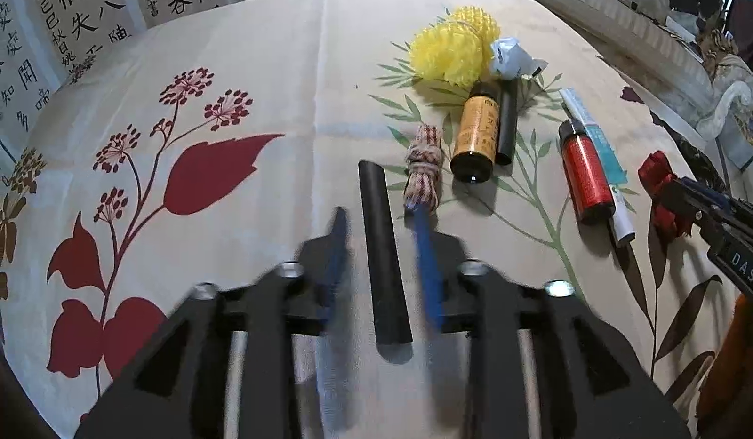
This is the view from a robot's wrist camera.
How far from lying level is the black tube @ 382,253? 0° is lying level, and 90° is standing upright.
4 degrees

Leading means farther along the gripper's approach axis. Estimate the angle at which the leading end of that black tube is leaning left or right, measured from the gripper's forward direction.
8 degrees left

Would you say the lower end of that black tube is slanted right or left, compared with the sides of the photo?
Right

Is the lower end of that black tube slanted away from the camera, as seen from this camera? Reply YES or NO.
NO

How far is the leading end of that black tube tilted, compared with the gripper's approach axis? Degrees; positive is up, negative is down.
30

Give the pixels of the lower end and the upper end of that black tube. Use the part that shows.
395,344 and 369,159

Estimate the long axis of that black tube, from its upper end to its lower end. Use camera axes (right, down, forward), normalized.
x=0.11, y=0.87, z=-0.49

